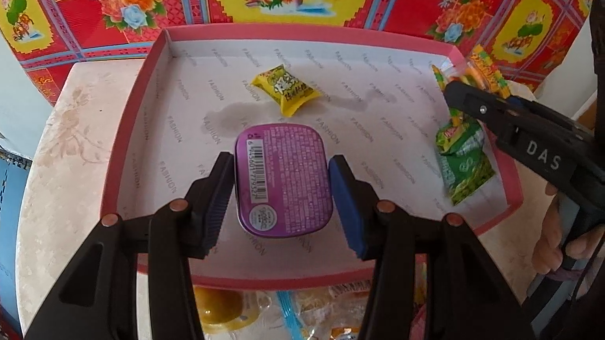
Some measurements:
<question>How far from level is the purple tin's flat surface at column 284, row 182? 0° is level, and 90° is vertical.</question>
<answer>2 degrees.</answer>
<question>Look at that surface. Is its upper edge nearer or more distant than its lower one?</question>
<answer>More distant.</answer>
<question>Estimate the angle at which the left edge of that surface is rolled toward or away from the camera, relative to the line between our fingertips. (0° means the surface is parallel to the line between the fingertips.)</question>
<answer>Toward by 2 degrees.</answer>
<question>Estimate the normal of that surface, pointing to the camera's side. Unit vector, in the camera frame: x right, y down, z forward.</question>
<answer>[0.14, -0.24, -0.96]</answer>
